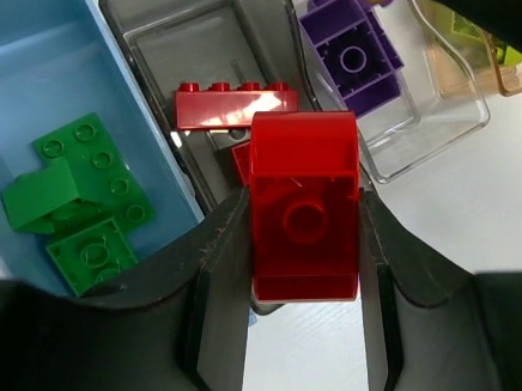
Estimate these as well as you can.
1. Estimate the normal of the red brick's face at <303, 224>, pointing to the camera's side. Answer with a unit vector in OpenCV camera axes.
(-0.04, 0.40, -0.92)
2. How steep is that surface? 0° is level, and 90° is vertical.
23 degrees.
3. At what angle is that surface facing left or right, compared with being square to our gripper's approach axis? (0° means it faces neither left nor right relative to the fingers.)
6 degrees right.
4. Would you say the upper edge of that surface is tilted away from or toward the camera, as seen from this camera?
Toward the camera.
